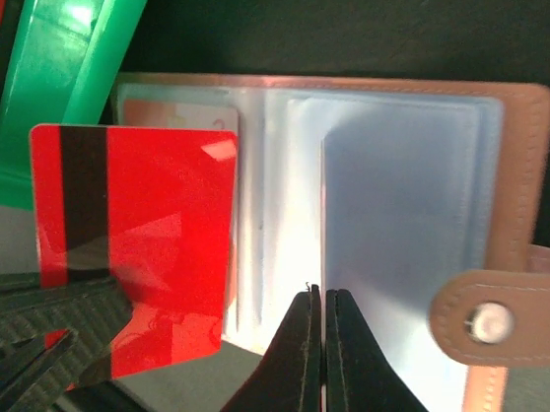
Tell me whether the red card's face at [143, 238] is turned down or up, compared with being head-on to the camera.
down
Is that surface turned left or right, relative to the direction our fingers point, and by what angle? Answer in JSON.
{"direction": "right", "degrees": 24}
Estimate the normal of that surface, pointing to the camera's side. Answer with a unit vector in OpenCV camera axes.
x=0.30, y=0.34, z=-0.89
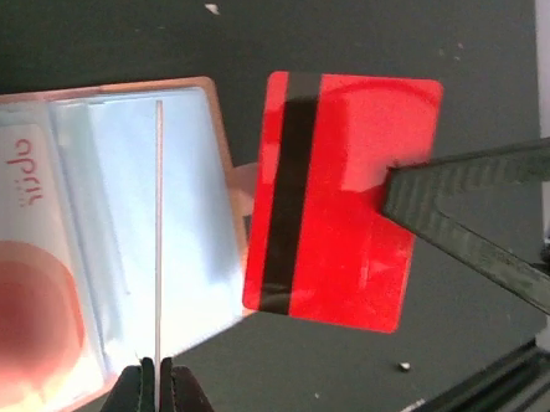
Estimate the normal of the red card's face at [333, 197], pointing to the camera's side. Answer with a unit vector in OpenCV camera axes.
x=-0.01, y=0.12, z=-0.99
